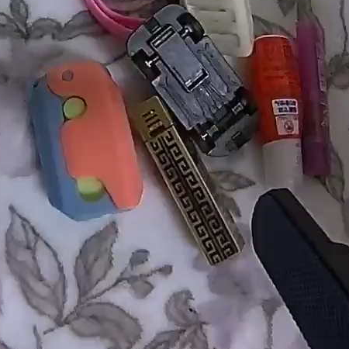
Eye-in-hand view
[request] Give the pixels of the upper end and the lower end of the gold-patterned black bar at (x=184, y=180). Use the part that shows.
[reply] (x=140, y=100) and (x=227, y=260)
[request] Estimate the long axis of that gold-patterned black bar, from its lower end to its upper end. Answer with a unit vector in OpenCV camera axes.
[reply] x=-0.48, y=-0.86, z=-0.15
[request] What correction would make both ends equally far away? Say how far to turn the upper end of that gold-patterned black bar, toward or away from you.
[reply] Turn it 10 degrees away from me
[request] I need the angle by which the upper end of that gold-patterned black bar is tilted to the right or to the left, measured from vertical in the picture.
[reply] 29 degrees to the left
